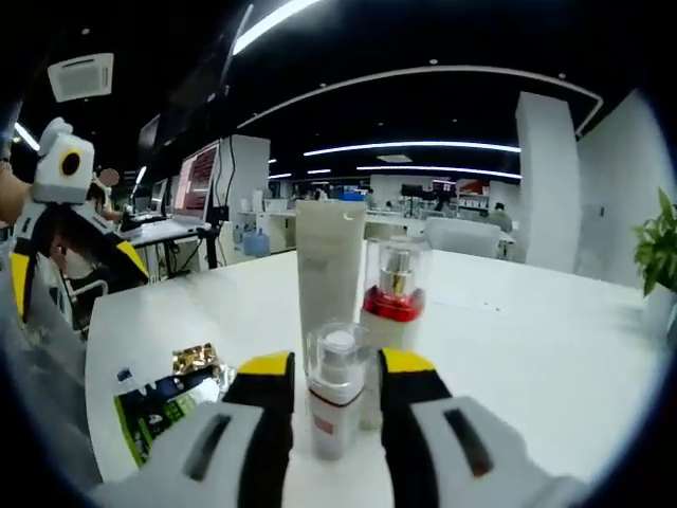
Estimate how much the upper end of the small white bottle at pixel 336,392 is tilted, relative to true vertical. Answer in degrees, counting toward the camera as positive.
-7
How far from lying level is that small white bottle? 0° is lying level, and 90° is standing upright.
83°
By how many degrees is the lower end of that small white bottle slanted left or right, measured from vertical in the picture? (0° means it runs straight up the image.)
7° left
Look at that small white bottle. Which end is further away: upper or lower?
lower
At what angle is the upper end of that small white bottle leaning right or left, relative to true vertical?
3° right
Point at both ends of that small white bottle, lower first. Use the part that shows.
327,459 and 343,323
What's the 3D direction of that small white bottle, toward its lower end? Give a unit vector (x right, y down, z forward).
[-0.08, 0.99, 0.12]
